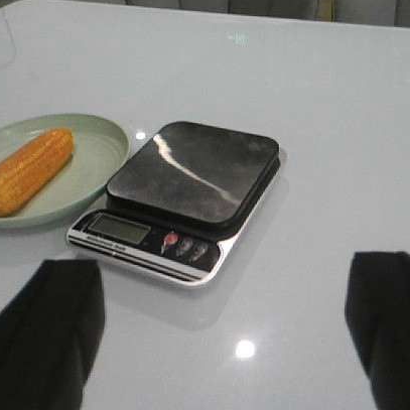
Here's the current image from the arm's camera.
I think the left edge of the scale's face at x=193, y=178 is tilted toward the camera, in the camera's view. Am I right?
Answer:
No.
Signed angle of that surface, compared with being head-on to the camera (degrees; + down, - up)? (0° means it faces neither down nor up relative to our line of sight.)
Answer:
-53
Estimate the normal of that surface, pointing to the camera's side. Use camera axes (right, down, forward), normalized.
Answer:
[-0.09, -0.76, -0.65]
